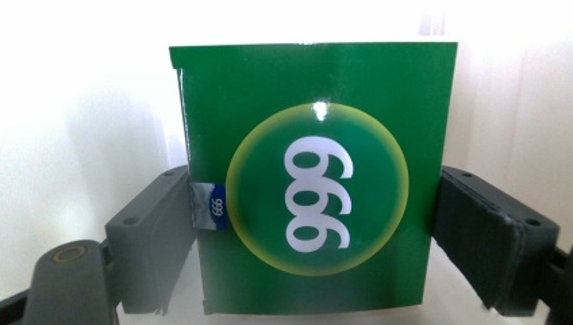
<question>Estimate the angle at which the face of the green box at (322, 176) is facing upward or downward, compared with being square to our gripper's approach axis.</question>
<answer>up by 2°</answer>
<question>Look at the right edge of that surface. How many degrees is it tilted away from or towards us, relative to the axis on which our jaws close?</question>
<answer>0°</answer>
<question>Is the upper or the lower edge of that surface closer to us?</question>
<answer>upper</answer>
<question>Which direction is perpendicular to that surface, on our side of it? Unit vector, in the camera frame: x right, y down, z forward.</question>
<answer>(0.00, 0.27, -0.96)</answer>
